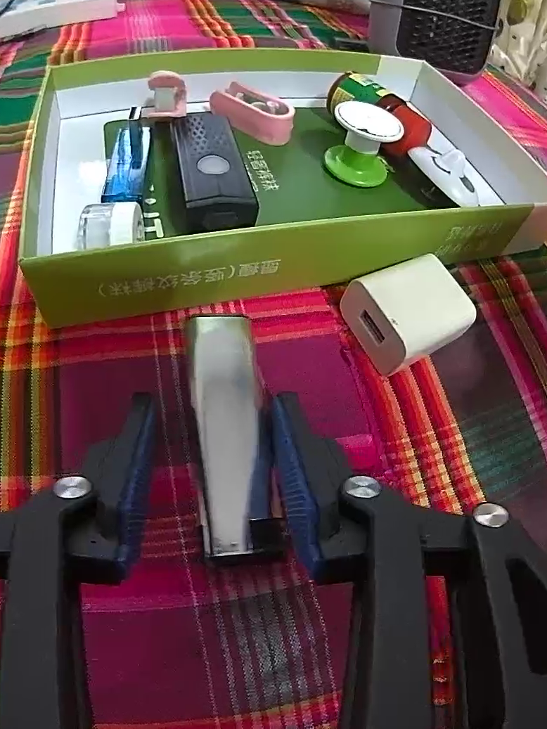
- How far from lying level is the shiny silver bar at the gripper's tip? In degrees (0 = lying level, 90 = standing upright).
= 7°.
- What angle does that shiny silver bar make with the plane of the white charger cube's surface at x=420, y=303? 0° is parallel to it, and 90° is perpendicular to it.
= 4°.
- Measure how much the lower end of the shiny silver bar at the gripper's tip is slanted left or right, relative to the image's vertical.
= 4° right.
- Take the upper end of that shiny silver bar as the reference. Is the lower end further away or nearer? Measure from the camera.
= Nearer.
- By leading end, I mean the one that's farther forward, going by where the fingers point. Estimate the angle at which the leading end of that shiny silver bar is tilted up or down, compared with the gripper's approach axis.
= 45° up.
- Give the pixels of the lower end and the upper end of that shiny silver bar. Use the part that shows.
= x=240, y=560 and x=221, y=314
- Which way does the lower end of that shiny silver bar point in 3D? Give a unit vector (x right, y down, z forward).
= x=0.12, y=0.93, z=-0.34
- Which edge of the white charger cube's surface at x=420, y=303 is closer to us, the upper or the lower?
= Lower.
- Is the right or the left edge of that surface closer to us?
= Left.
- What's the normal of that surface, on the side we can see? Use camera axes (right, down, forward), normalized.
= x=0.22, y=-0.42, z=-0.88
